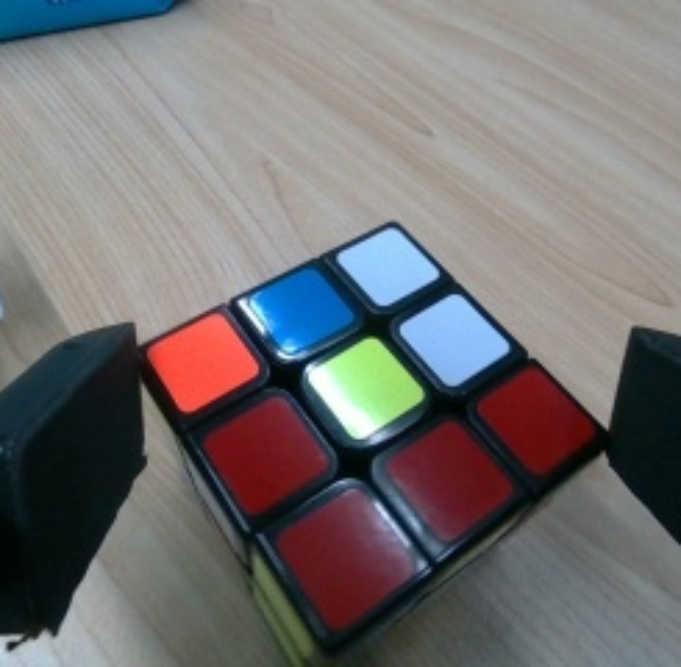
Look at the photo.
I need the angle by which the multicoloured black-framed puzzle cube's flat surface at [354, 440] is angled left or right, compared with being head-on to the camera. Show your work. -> Normal (right, down, forward): (0.08, -0.51, -0.86)
Result: 6 degrees right
